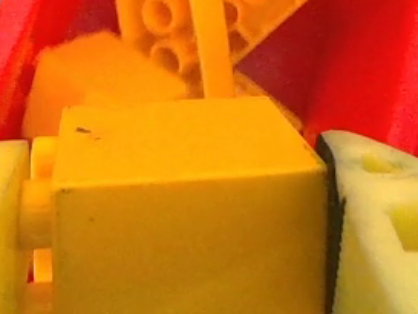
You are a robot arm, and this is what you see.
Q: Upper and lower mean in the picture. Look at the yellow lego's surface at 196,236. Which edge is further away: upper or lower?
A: the lower edge
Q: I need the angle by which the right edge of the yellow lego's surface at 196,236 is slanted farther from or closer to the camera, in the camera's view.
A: farther from the camera by 8°
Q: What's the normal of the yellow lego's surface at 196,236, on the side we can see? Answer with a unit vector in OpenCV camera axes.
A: (0.13, 0.41, -0.90)
